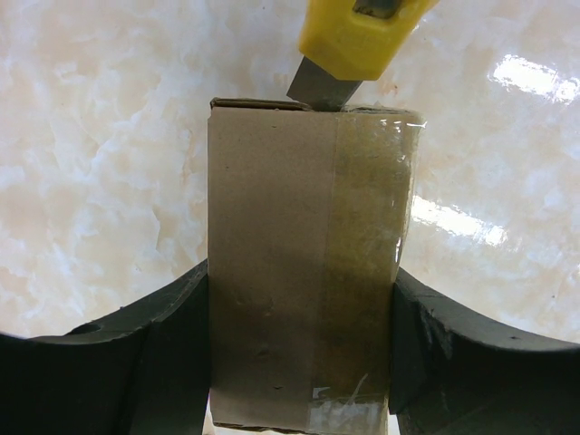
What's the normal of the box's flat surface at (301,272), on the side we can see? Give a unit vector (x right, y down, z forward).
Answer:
[-0.10, 0.18, -0.98]
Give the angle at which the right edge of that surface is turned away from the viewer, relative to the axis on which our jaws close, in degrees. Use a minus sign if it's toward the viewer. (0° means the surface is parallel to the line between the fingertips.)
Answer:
-4
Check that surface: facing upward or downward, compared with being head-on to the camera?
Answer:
down
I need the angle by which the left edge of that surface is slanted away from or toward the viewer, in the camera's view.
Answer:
4° away
